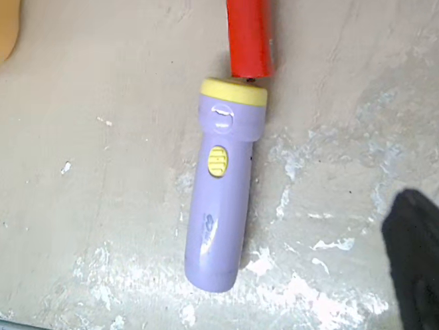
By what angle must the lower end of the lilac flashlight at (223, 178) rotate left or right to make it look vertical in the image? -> Turn it 8 deg right
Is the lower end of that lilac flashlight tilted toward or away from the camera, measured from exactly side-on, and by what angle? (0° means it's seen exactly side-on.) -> 15 deg away
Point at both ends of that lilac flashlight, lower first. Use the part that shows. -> (207, 290) and (237, 81)
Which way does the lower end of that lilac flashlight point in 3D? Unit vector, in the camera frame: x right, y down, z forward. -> (-0.18, 0.96, 0.23)
